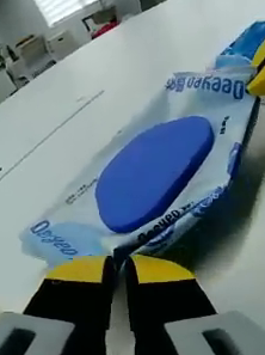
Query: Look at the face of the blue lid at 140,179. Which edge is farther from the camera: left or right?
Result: Left
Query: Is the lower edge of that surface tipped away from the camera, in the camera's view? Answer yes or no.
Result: No
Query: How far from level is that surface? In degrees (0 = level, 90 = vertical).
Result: 2 degrees
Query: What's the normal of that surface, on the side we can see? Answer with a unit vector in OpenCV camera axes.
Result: [-0.38, -0.65, -0.65]
